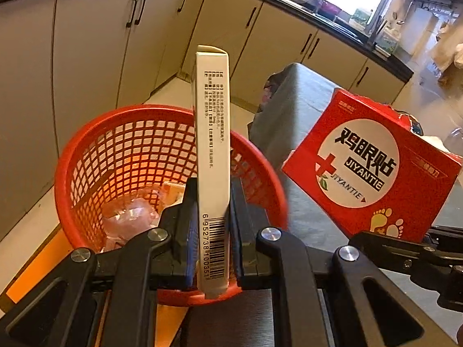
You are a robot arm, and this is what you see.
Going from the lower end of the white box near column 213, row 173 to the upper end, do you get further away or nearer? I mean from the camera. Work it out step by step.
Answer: Ends: upper column 212, row 45; lower column 214, row 299
Axis, lower to upper (right, down, forward): (0.00, -0.98, -0.19)
Result: Nearer.
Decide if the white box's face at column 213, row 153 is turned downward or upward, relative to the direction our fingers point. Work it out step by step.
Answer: Normal (right, down, forward): (0.25, 0.17, -0.95)
Fingers: (-0.08, -0.46, 0.88)
Result: Up.
